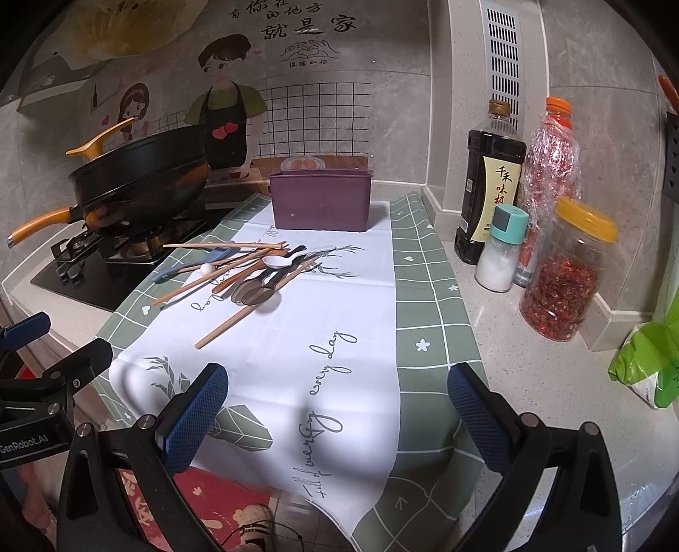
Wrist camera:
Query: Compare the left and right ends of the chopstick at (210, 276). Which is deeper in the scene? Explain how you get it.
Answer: Ends: right (270, 248); left (152, 306)
Axis, left to right (right, down, forward): (0.64, -0.40, 0.65)
Result: right
